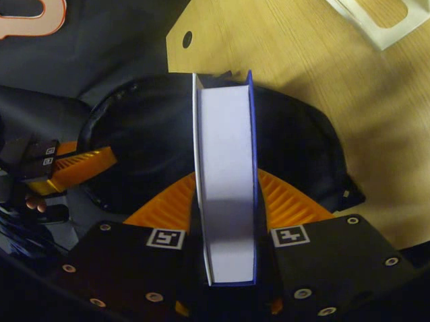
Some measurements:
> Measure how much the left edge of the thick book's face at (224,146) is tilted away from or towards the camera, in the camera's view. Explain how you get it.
Normal (right, down, forward): x=-0.13, y=0.11, z=-0.99
Result: away by 5 degrees
